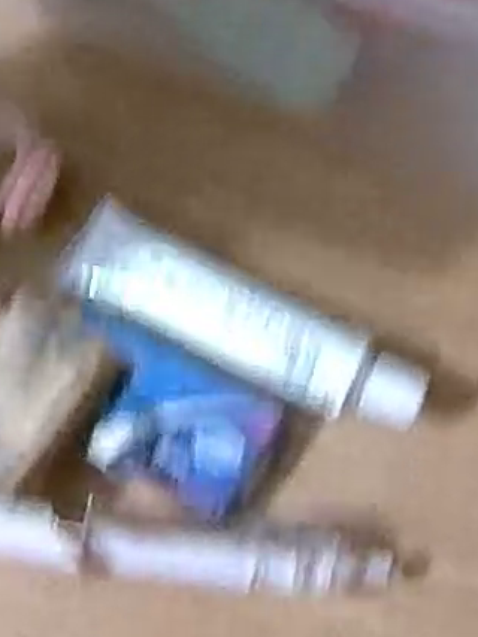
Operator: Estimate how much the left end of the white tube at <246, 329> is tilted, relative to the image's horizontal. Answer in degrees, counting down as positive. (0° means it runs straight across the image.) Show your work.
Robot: Ends: left <77, 237>; right <421, 410>
Result: -27
